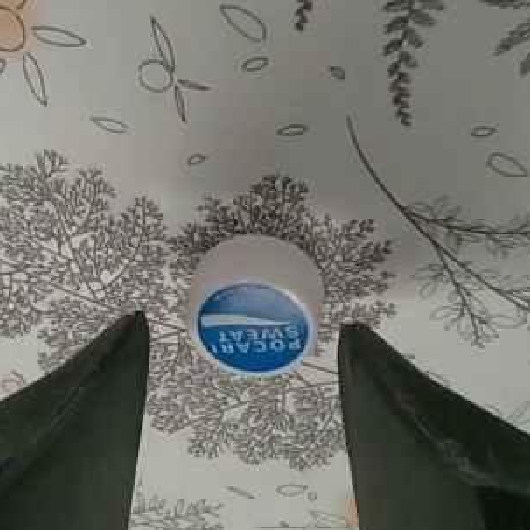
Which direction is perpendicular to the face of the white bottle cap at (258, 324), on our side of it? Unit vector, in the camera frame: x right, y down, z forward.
x=-0.07, y=0.53, z=-0.84
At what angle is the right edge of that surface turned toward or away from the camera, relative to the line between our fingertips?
Toward by 5°.
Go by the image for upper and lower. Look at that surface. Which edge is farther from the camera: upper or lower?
Lower.
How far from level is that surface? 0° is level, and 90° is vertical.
2°.
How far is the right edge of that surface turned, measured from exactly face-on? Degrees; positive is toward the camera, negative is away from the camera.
6
